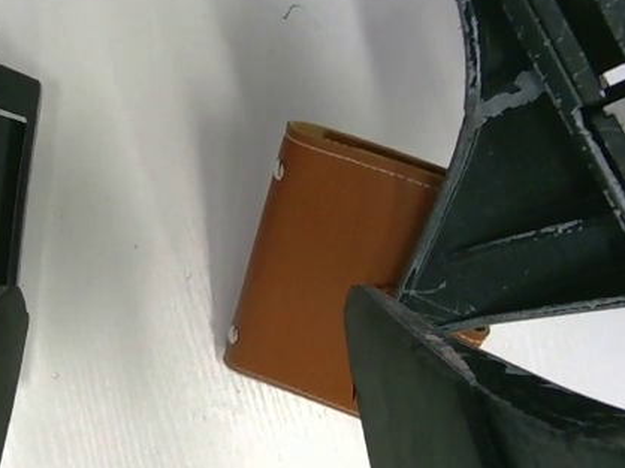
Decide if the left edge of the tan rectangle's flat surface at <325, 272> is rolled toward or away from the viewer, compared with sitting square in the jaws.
away from the viewer
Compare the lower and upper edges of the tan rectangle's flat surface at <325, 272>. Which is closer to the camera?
the upper edge
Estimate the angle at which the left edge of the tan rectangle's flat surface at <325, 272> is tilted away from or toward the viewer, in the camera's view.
12° away from the viewer
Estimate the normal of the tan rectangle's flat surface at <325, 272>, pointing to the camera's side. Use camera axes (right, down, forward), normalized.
x=-0.20, y=0.40, z=-0.89
